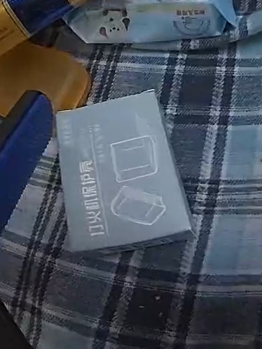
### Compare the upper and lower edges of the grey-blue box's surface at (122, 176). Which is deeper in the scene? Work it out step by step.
Normal (right, down, forward): x=-0.25, y=-0.25, z=-0.93
Result: Upper

